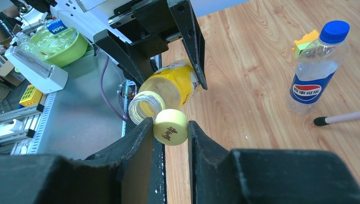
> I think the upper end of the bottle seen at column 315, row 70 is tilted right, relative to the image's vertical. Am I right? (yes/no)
yes
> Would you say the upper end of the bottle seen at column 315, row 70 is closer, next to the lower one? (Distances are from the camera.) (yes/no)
yes
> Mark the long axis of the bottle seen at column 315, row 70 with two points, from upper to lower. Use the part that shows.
column 341, row 20 and column 295, row 112
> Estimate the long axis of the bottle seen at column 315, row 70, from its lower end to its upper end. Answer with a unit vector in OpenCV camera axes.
[-0.20, -0.61, -0.76]
